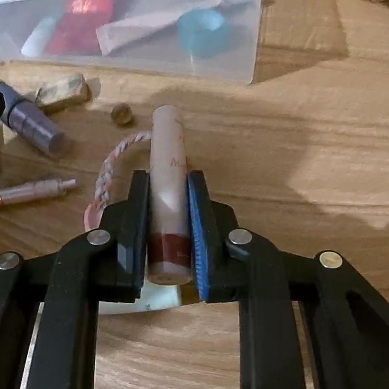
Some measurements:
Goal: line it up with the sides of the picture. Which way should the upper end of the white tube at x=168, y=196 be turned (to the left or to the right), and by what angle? Turn it right by 2°.
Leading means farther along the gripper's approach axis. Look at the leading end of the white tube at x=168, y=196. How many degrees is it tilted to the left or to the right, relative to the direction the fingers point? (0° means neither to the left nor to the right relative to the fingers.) Left by 1°.
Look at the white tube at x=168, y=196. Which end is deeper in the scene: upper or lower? Upper.
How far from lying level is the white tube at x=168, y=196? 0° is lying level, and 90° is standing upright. 11°.
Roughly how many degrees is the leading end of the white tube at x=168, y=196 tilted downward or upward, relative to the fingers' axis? Up by 22°.
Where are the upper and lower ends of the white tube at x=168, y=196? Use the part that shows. x=165, y=105 and x=171, y=285
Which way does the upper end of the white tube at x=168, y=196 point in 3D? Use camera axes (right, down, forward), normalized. (-0.09, -0.81, 0.58)
